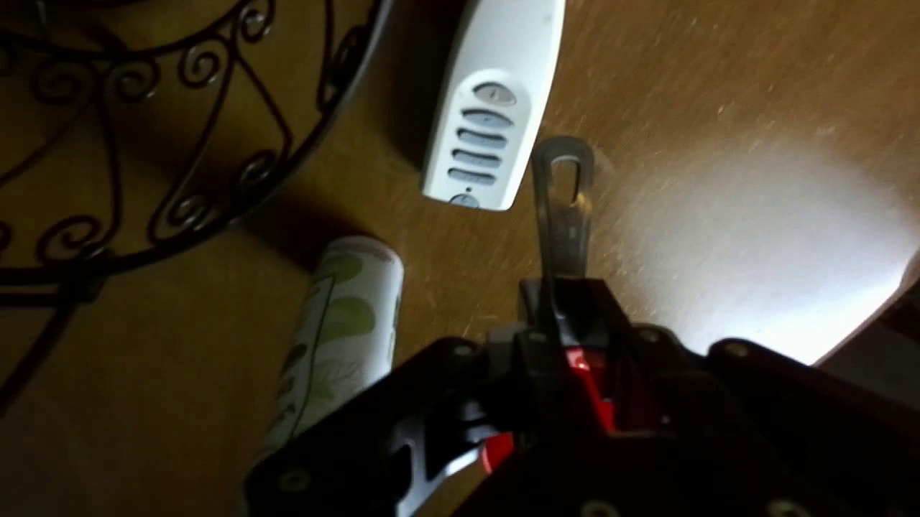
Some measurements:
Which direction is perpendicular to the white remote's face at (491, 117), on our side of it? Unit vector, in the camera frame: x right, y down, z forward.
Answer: (-0.07, 0.69, -0.73)
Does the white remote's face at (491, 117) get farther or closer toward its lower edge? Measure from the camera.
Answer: farther
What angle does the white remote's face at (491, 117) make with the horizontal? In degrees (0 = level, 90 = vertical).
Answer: 5 degrees
